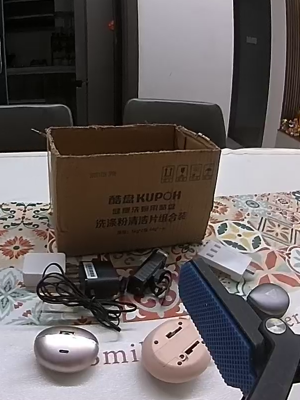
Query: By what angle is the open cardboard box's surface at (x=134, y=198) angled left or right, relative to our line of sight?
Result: right by 20°
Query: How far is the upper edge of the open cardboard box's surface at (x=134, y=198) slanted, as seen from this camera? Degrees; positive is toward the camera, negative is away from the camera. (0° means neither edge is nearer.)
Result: 29
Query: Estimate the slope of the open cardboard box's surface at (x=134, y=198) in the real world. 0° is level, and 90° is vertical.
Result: 90°
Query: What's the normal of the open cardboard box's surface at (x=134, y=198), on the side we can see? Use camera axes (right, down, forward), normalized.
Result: (0.35, 0.46, -0.82)
